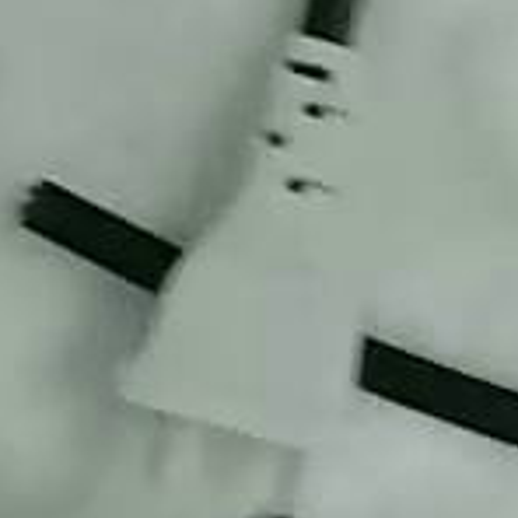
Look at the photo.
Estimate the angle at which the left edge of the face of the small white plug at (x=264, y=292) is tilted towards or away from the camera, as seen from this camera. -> 4 degrees away
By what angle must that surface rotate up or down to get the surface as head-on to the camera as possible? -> 0 degrees
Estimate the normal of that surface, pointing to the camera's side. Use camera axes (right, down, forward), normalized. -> x=-0.07, y=-0.02, z=-1.00
